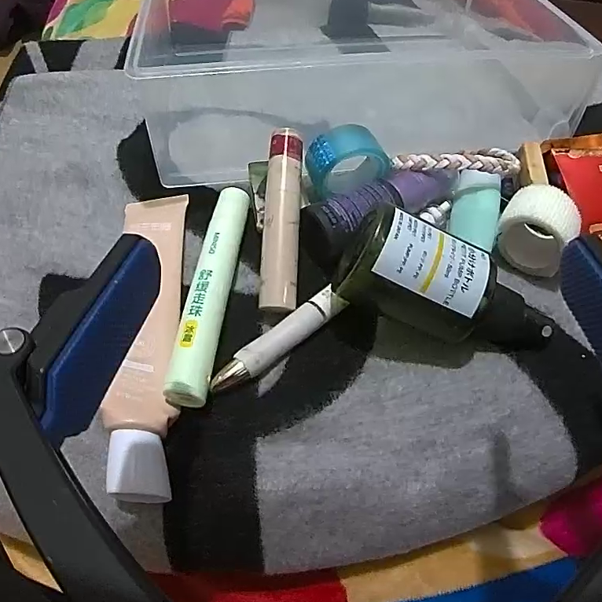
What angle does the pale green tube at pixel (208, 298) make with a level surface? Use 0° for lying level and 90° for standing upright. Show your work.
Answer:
Ends: upper (239, 188); lower (181, 409)
Axis, lower to upper (right, down, forward): (0.10, -0.82, 0.56)
Up: (0.05, -0.53, -0.84)
Result: 1 degree
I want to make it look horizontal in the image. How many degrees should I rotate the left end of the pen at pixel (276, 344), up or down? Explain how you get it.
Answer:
Ends: left (211, 391); right (340, 294)
Result: turn it up by 37 degrees
